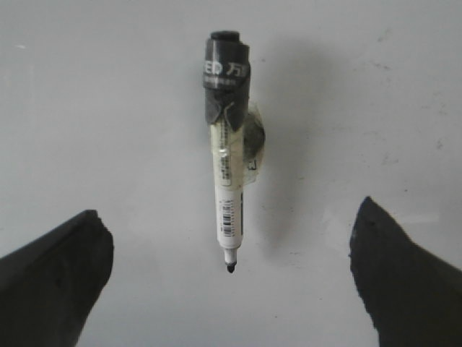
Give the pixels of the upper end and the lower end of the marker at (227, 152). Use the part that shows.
(224, 31) and (231, 272)
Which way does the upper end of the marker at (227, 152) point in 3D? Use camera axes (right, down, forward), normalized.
[-0.02, -0.84, -0.55]
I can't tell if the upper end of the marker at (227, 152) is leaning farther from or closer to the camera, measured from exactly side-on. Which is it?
closer
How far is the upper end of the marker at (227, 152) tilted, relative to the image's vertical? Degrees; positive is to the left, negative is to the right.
2
